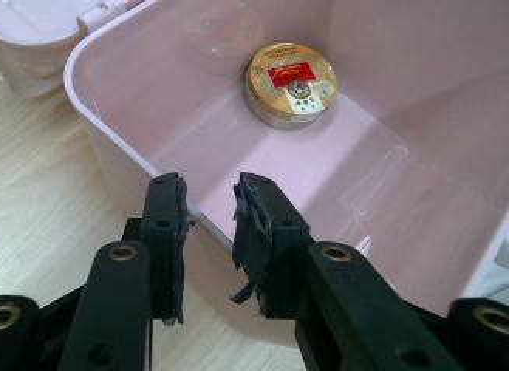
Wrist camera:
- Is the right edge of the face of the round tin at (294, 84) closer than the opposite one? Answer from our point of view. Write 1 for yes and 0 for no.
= 0
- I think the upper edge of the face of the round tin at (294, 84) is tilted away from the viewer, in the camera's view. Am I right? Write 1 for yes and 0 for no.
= 1
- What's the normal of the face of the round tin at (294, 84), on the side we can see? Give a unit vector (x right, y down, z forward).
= (0.25, -0.35, -0.90)
